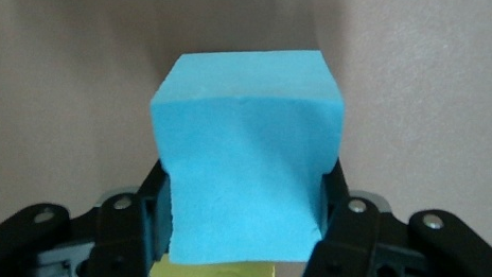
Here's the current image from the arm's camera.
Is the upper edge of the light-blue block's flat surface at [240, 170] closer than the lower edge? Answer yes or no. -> yes
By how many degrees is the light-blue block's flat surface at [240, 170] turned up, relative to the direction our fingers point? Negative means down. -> -6
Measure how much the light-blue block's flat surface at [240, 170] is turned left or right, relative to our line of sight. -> 2° left
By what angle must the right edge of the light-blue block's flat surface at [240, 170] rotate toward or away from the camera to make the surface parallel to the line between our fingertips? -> turn it 3° toward the camera
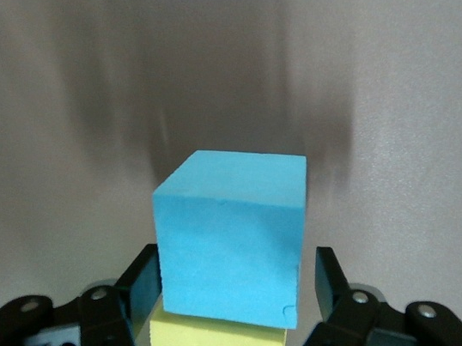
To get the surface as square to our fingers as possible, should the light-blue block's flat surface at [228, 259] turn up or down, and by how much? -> turn it 9° up
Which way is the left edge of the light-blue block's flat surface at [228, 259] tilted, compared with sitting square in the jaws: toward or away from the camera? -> away from the camera
